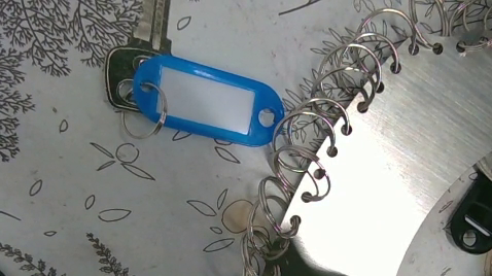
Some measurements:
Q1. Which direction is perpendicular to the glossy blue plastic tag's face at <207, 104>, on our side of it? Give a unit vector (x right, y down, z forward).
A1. x=0.12, y=-0.07, z=-0.99

